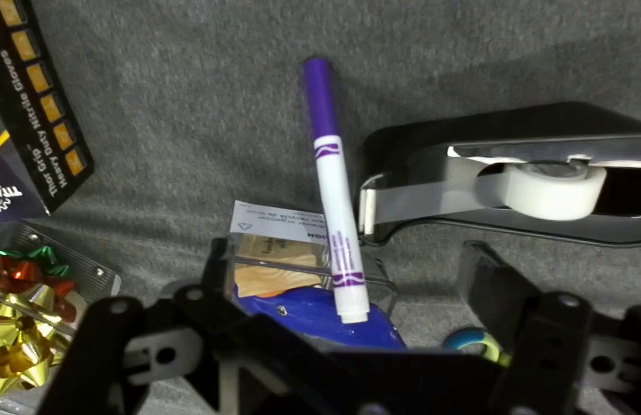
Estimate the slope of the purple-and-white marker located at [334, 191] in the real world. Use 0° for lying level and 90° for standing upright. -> 38°
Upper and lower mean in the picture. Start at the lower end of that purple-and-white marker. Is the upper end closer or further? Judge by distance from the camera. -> Further
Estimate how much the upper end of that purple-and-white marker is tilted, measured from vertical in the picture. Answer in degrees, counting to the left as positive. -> 9
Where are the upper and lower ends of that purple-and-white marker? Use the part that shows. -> [313, 57] and [355, 322]
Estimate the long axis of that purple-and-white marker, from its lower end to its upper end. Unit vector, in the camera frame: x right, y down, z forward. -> [-0.15, -0.98, 0.15]
